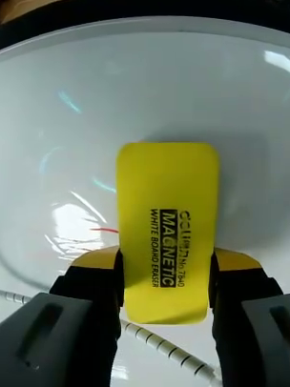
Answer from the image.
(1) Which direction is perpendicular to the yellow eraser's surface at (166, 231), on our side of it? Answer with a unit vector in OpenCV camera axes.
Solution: x=-0.11, y=0.06, z=-0.99
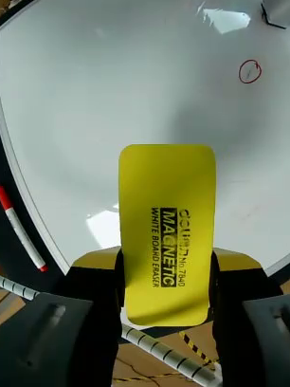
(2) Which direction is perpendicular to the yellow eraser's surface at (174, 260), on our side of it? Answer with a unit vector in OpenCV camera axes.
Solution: x=-0.01, y=0.12, z=-0.99
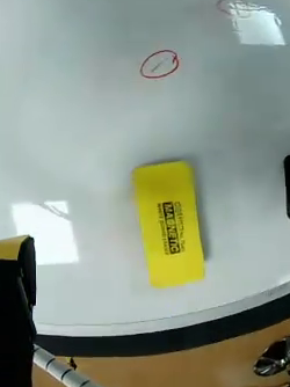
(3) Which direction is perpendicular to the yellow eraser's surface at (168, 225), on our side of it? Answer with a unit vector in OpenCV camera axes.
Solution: x=-0.01, y=0.08, z=-1.00
